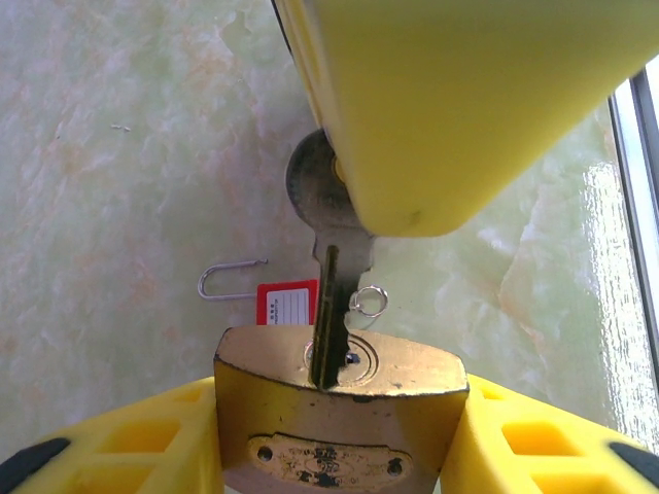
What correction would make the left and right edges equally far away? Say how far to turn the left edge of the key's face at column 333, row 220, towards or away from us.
Turn it 3 degrees towards us
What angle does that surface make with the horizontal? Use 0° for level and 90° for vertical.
34 degrees
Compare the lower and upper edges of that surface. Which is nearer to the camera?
Upper
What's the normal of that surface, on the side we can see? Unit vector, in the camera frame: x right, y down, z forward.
[-0.05, 0.27, -0.96]
